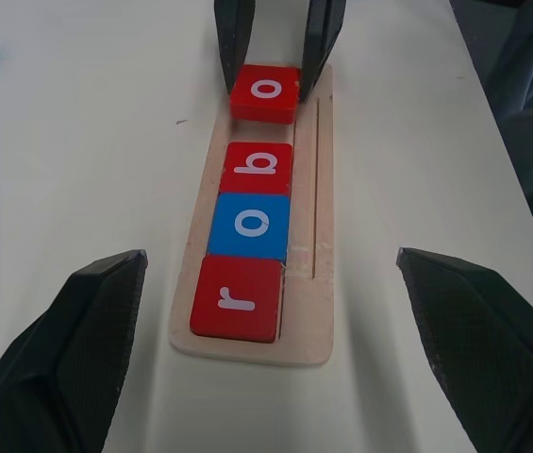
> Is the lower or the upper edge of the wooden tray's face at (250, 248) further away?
the upper edge
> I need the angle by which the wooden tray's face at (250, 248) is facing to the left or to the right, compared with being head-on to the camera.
4 degrees to the left
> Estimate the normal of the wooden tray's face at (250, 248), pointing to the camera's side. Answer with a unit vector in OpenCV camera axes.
x=-0.03, y=-0.55, z=-0.84
